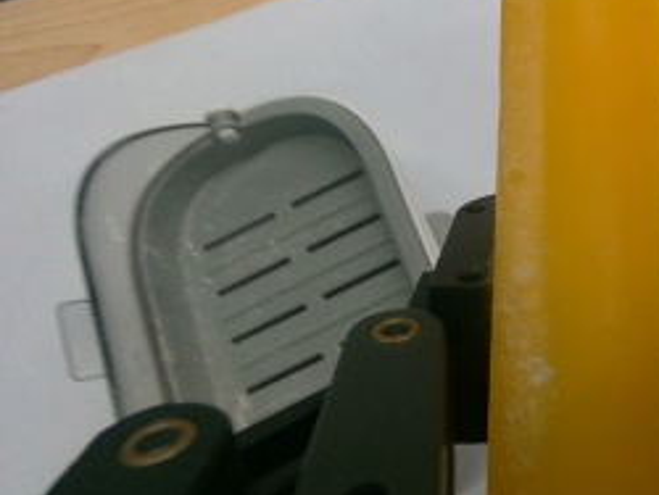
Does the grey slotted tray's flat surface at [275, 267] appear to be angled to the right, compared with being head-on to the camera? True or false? false
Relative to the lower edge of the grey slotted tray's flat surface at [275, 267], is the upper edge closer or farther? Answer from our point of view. farther
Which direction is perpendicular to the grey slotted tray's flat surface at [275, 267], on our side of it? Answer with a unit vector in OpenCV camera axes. x=-0.45, y=-0.22, z=-0.86
